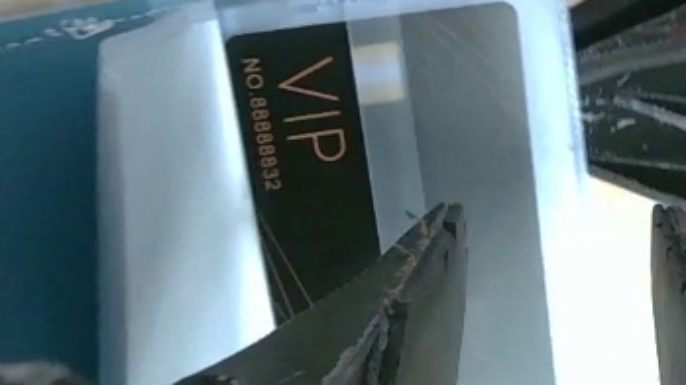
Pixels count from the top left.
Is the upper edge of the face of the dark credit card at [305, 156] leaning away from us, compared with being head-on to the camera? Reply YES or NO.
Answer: NO
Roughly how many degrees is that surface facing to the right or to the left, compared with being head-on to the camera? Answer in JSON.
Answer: {"direction": "left", "degrees": 3}
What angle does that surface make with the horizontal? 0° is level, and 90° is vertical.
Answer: 37 degrees
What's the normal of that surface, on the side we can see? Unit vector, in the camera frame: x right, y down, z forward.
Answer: (-0.01, 0.26, -0.97)
